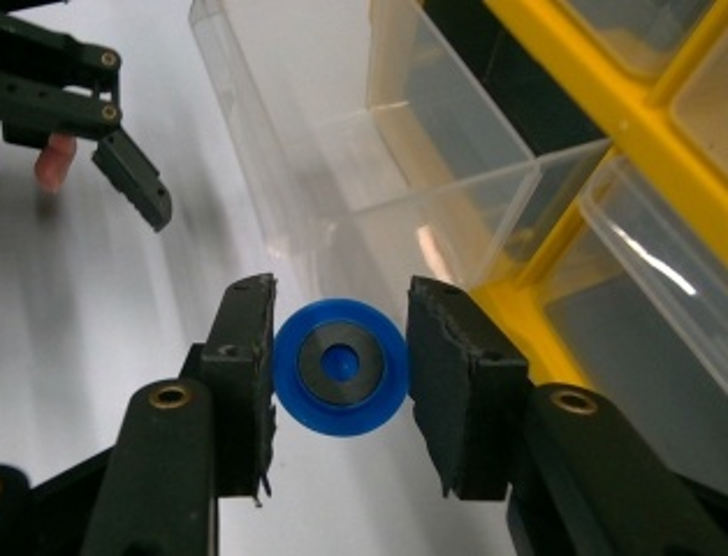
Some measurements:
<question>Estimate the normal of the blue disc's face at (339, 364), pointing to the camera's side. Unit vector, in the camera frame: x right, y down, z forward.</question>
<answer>(0.13, -0.38, -0.92)</answer>
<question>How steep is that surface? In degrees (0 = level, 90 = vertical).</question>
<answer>7 degrees.</answer>
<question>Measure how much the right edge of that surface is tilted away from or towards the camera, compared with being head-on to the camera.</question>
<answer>5 degrees away.</answer>
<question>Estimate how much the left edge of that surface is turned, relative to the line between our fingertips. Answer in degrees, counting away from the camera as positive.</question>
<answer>1</answer>
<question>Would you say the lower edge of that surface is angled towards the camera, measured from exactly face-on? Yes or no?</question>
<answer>Yes.</answer>
